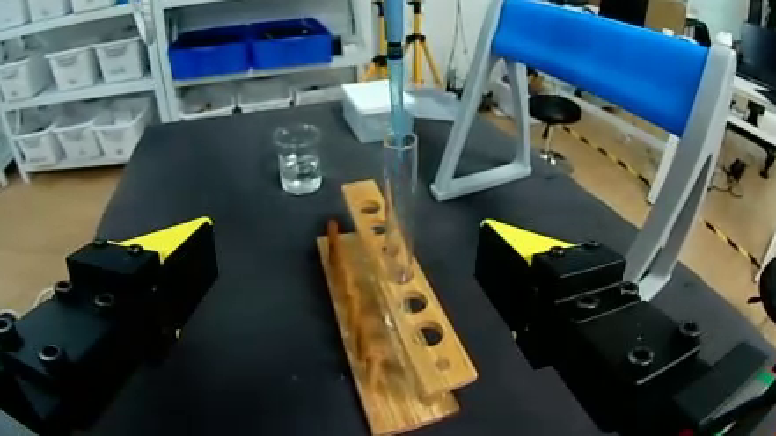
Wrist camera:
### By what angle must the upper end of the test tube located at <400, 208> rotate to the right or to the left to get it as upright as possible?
Turn it to the right by 2 degrees

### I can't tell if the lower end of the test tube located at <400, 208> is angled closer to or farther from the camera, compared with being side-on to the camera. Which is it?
Farther from the camera

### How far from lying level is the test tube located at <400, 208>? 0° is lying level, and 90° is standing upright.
87 degrees

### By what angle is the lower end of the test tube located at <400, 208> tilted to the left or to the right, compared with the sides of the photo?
0 degrees

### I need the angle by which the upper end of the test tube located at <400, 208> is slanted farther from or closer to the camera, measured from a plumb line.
Closer to the camera by 2 degrees

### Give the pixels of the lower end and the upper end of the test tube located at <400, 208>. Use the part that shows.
<399, 282> and <399, 134>

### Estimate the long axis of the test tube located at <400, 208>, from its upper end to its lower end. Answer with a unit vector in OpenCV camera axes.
(0.02, 0.74, 0.67)

